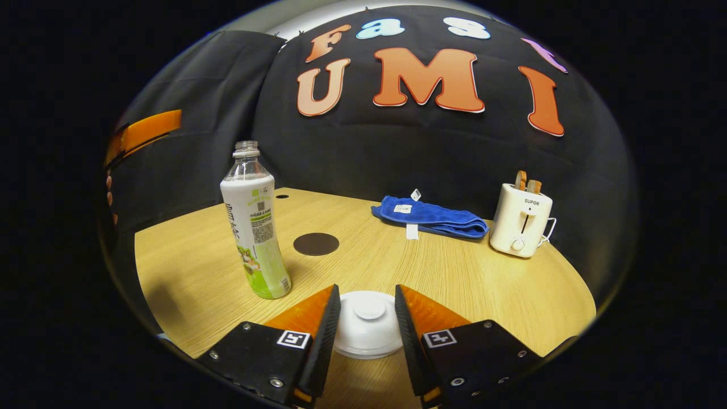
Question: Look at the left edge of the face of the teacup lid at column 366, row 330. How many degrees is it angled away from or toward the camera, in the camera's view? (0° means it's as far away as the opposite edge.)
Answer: 0 degrees

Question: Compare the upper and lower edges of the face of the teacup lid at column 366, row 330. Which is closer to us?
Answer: The lower edge

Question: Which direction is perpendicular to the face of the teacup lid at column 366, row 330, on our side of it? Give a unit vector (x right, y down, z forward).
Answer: (0.00, -0.86, -0.51)

